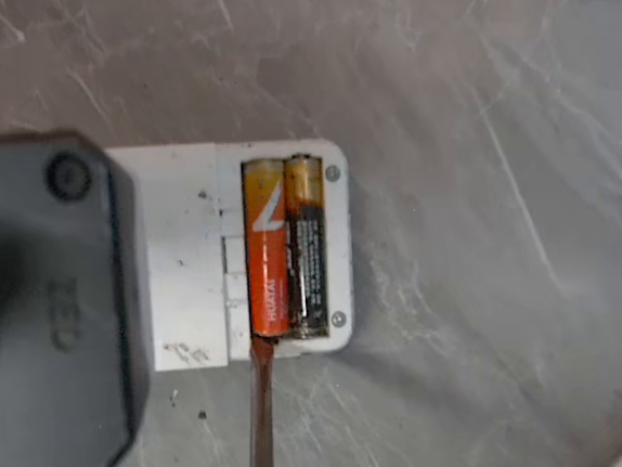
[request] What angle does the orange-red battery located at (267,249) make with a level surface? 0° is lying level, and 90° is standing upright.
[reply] 18 degrees.
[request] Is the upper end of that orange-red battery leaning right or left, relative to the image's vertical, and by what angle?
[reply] Left by 3 degrees.
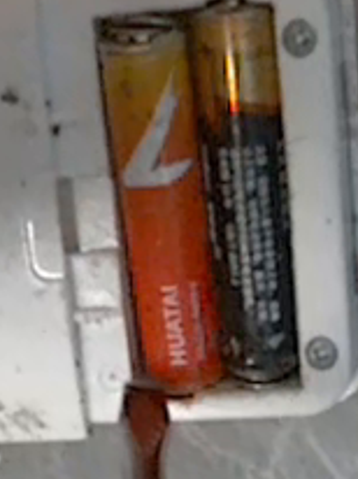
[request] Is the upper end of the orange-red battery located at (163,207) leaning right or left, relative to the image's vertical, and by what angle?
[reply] Left by 7 degrees.
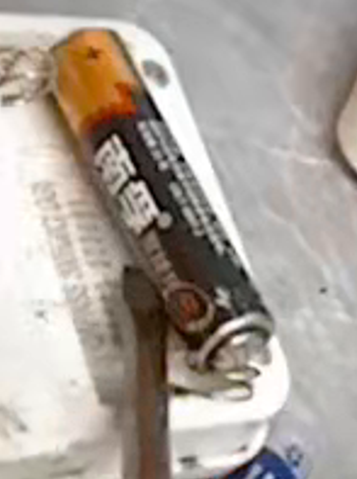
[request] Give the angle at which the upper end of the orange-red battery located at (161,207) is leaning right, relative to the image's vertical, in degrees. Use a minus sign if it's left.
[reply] -28
